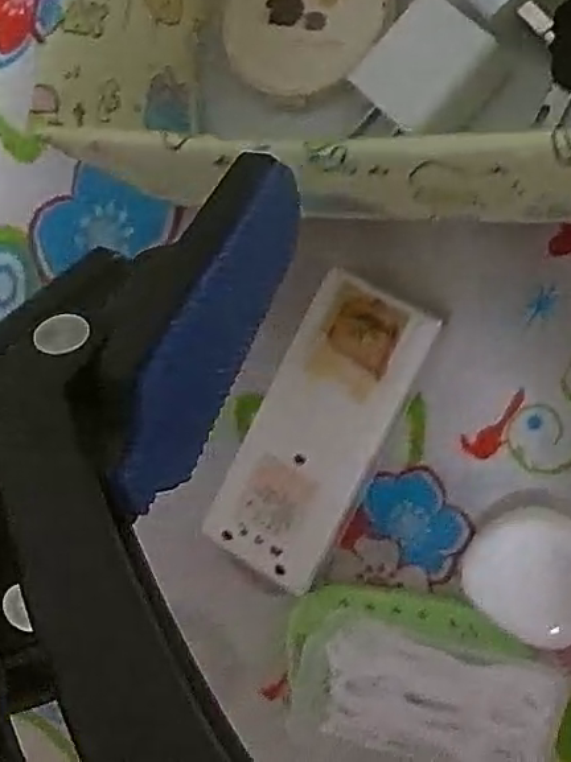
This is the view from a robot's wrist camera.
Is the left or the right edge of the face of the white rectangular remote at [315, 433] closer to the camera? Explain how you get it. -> Normal (right, down, forward): x=-0.41, y=0.04, z=-0.91
Result: the right edge
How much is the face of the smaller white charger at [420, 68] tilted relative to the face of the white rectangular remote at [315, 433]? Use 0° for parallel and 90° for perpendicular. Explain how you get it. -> Normal (right, down, forward): x=-0.50, y=-0.03, z=-0.87
Other normal: x=-0.41, y=0.04, z=-0.91
Result: 6 degrees
